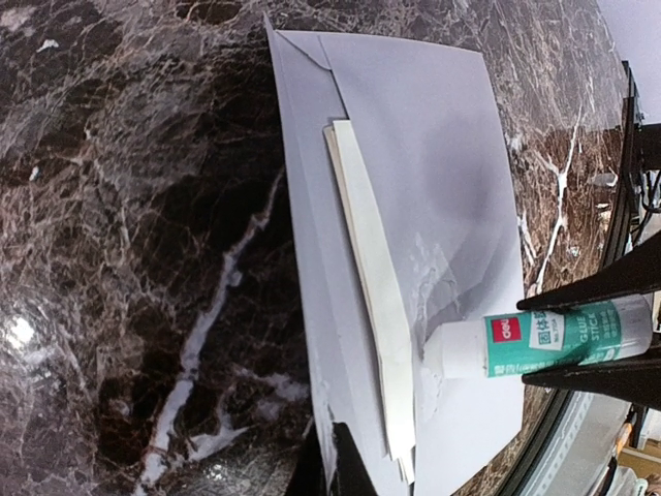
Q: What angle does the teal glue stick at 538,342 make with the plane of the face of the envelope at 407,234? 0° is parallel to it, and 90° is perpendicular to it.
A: 50 degrees
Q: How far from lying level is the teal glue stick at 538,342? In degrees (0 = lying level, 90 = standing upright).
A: 50 degrees
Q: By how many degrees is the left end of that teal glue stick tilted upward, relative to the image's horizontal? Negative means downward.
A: -7
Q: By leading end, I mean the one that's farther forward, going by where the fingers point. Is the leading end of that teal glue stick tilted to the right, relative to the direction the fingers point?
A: no
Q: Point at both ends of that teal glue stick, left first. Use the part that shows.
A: 424,353 and 652,323
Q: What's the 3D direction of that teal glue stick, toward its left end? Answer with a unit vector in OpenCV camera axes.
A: [-0.93, 0.12, 0.35]
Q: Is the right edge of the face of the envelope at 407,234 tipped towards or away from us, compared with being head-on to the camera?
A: away
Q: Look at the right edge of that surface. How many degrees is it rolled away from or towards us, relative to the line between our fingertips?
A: away by 30 degrees
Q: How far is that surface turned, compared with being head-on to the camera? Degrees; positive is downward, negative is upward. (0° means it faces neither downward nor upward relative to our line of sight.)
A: 0
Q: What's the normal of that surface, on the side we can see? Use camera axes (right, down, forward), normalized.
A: [0.51, 0.03, -0.86]
